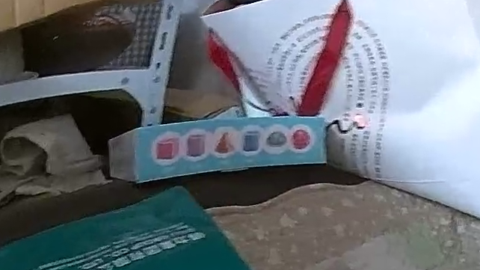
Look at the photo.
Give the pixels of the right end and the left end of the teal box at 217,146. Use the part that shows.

326,141 and 109,162

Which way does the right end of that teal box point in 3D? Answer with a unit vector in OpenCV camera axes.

(0.93, -0.03, 0.36)

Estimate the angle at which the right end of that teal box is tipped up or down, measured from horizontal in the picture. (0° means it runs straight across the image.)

5° up

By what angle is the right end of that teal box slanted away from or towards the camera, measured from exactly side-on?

19° away

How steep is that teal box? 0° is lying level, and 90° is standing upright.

4°

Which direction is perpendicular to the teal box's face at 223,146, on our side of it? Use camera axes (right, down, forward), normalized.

(0.36, 0.01, -0.93)

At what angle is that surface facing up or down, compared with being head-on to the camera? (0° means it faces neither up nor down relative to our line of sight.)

2° down

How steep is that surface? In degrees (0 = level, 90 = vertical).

75°

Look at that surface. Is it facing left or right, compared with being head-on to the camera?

Right

